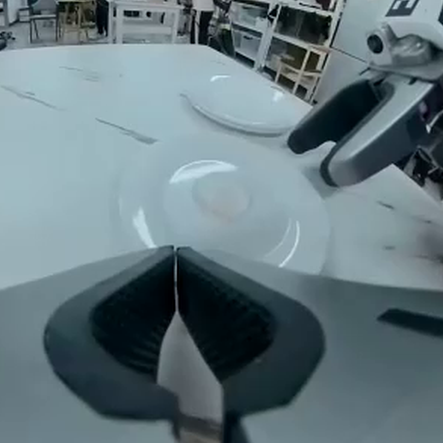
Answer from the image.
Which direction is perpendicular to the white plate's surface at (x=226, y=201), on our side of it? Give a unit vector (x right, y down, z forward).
(0.24, -0.55, -0.80)
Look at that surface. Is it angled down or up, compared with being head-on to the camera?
up
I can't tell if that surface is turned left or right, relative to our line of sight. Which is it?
right
